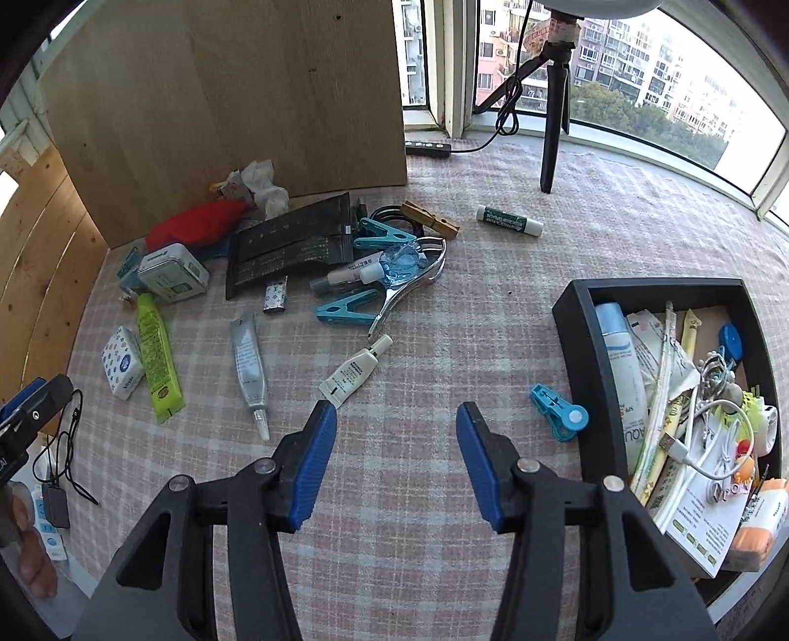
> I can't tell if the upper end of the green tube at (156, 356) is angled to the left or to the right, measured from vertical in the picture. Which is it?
left
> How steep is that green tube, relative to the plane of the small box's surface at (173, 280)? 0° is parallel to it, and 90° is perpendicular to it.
66 deg
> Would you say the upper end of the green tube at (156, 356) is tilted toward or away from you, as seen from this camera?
away
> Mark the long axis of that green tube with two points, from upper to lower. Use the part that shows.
(146, 293) and (173, 419)
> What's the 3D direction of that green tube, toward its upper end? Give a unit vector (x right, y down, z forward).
[-0.51, -0.80, 0.30]
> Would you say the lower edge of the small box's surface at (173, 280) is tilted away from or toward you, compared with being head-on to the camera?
away
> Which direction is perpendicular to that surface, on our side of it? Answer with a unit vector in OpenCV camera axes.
[0.13, 0.88, -0.45]
